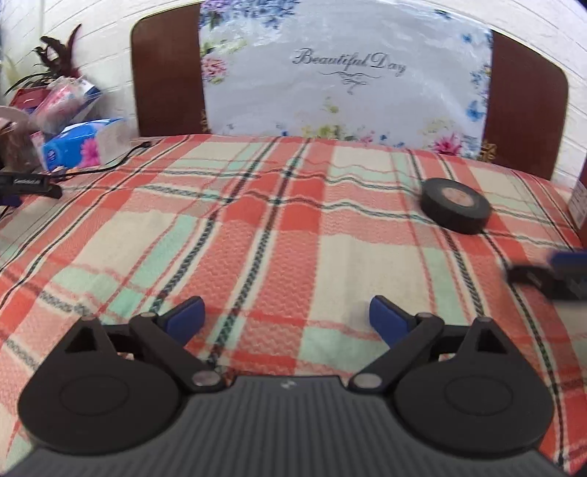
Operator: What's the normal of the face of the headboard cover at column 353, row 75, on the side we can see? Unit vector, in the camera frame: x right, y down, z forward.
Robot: x=-0.16, y=0.57, z=-0.81
